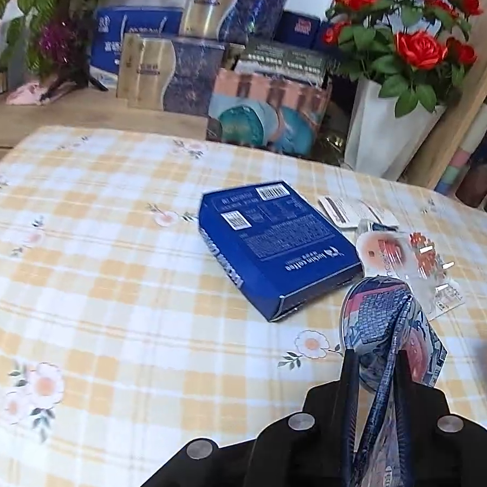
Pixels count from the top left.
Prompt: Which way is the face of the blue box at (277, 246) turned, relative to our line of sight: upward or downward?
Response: Up

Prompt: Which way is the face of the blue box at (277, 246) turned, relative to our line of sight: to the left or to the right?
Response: Right

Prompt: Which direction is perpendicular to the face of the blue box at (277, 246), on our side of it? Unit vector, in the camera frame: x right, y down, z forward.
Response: x=0.12, y=-0.76, z=-0.63

